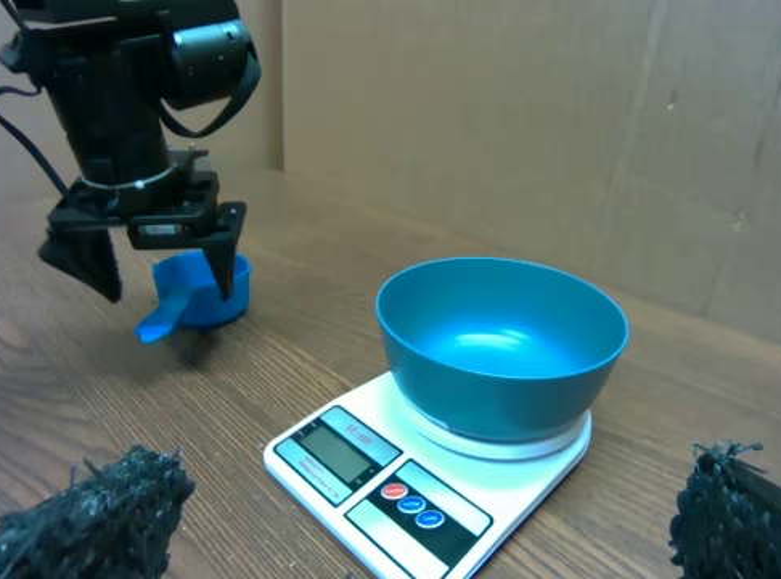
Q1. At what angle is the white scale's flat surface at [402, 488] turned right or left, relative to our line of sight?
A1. Left by 3 deg.

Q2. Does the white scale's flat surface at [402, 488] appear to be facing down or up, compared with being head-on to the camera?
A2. Up.

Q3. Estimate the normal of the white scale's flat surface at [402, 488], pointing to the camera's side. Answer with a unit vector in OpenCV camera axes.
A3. [-0.04, -0.87, -0.49]

